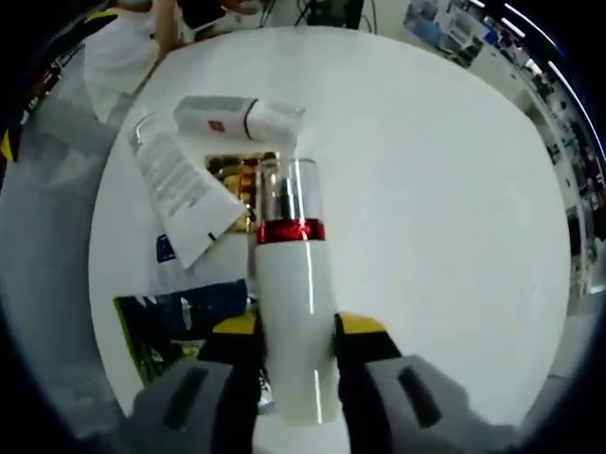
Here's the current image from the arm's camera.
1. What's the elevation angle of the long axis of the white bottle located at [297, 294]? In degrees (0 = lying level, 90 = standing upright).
4 deg.
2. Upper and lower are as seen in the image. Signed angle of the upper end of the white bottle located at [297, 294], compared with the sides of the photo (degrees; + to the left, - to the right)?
6
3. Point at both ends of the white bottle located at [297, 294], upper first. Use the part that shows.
[284, 160] and [313, 424]
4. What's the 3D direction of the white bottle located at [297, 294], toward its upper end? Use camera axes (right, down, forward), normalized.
x=-0.11, y=-0.96, z=0.27
